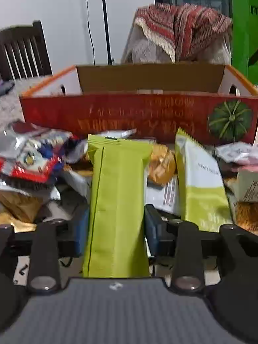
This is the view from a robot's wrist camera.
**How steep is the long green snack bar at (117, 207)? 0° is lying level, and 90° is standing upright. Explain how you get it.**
Ends: upper (122, 136); lower (112, 278)
Axis, lower to upper (right, down, forward): x=0.02, y=-0.78, z=0.62
Up: x=-0.06, y=-0.82, z=-0.57
Result: 17 degrees

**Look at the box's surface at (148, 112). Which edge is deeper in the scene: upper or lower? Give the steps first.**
Normal (right, down, forward): x=-0.17, y=0.61, z=-0.77
Result: lower

